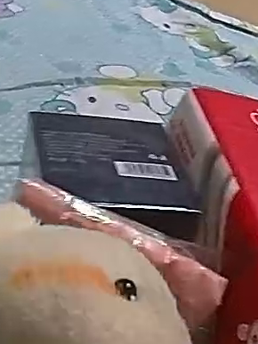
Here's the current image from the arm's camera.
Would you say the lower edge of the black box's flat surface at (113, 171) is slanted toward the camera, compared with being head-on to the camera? Yes.
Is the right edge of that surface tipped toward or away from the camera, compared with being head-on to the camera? Away from the camera.
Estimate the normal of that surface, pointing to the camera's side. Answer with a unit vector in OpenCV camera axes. [0.27, -0.75, -0.60]
